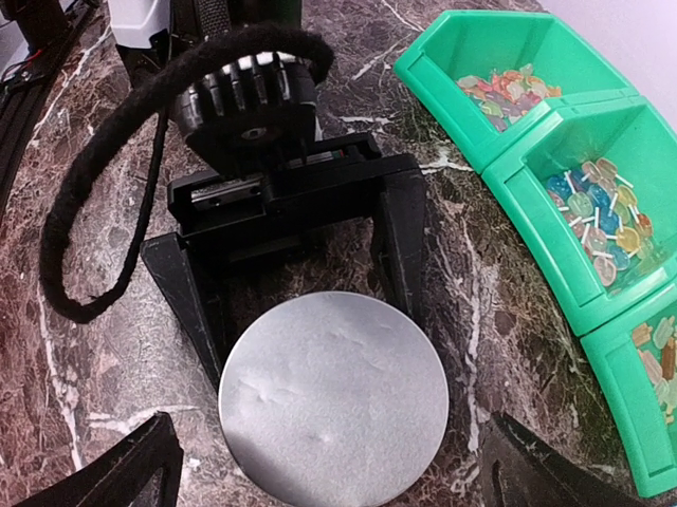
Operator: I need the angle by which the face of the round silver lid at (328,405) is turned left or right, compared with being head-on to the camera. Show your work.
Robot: Normal (right, down, forward): x=0.08, y=-0.48, z=-0.88
Result: 3° right
